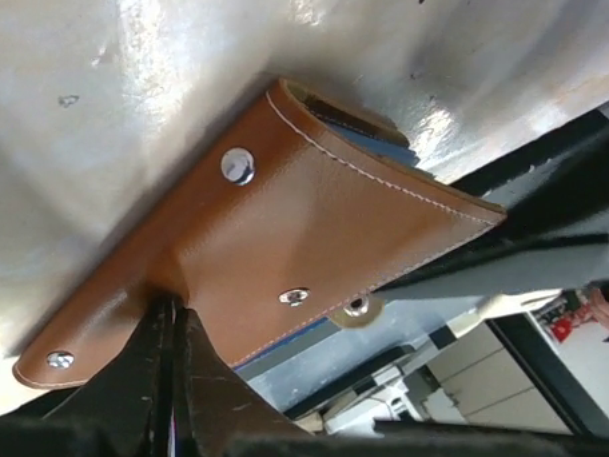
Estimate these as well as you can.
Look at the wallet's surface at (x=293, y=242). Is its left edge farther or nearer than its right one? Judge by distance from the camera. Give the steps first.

Normal (right, down, forward): x=0.27, y=0.83, z=-0.49
Result: Nearer.

